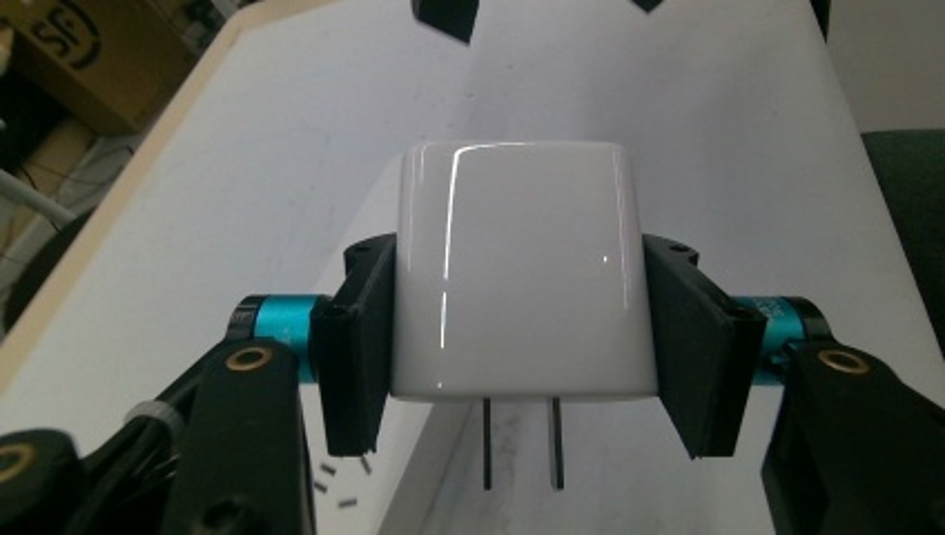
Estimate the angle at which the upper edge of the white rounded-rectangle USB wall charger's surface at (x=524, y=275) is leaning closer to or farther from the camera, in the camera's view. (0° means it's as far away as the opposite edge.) 12 degrees farther from the camera
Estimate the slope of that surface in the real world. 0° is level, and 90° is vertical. 28 degrees
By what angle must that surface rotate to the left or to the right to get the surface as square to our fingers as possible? turn it 2 degrees to the right
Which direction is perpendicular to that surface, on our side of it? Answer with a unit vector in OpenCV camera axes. (-0.03, -0.22, -0.98)
